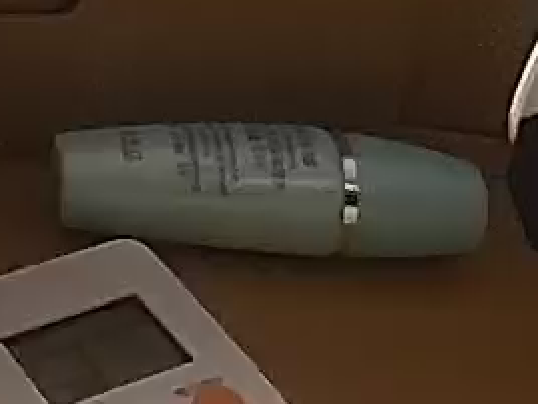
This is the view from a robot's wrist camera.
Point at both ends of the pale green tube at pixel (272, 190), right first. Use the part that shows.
(486, 212) and (55, 179)

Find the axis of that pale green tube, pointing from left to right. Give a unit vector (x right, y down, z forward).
[0.96, 0.03, 0.26]

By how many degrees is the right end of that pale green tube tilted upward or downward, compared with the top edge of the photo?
4 degrees down

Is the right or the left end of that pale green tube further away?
Right

